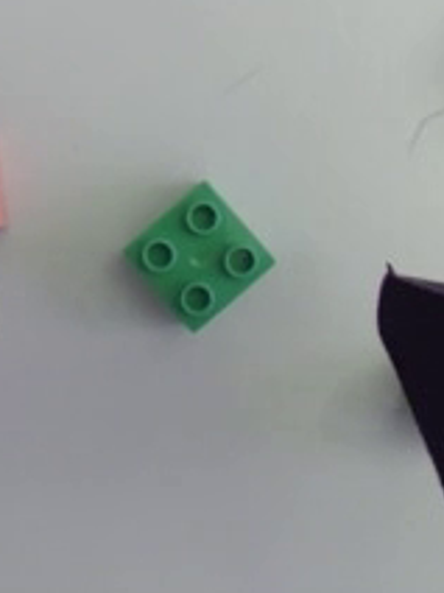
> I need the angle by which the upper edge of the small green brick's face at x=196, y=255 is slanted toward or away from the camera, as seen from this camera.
2 degrees toward
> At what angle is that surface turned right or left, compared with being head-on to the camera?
1 degree right
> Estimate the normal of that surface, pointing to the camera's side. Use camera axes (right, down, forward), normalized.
(0.05, 0.10, -0.99)
